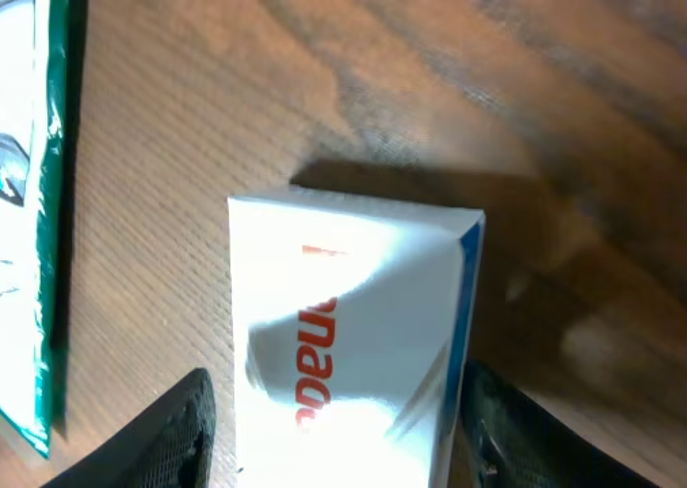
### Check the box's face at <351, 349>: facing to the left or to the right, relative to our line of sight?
left

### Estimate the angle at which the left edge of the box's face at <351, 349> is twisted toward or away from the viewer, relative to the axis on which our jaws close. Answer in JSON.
{"direction": "away", "degrees": 24}

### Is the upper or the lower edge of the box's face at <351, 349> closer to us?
the upper edge

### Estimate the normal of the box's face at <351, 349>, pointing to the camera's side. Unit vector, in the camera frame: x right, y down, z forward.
[-0.38, 0.23, -0.90]

